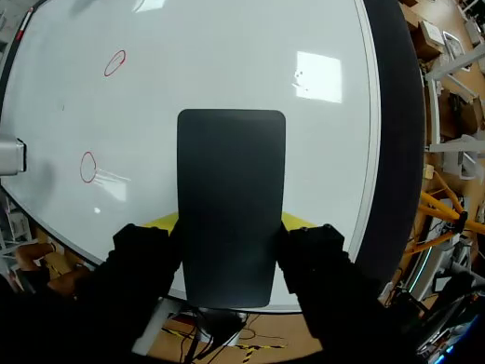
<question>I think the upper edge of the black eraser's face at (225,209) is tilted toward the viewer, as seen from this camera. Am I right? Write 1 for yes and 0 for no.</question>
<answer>1</answer>
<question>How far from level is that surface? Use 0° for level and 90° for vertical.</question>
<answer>7°</answer>
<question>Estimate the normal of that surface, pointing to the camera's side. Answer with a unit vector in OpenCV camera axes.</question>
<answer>[0.08, 0.18, -0.98]</answer>
